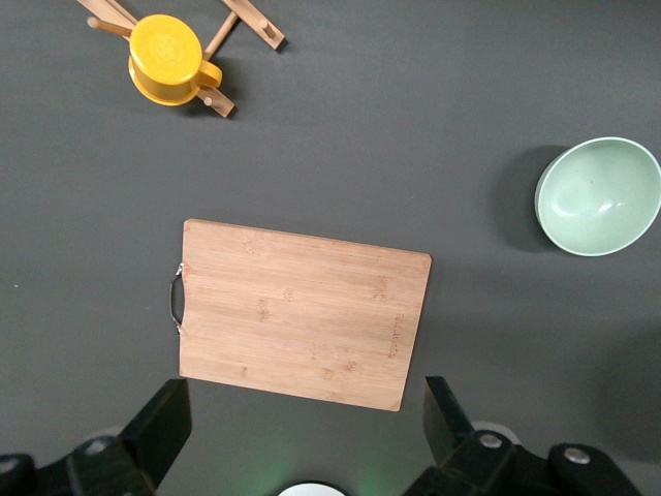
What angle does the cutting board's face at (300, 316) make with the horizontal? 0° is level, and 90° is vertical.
1°

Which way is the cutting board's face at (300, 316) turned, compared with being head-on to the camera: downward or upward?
Down

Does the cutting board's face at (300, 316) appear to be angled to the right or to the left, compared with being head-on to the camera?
Left

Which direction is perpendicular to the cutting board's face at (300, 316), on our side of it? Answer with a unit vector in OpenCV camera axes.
(-0.08, 0.25, -0.96)

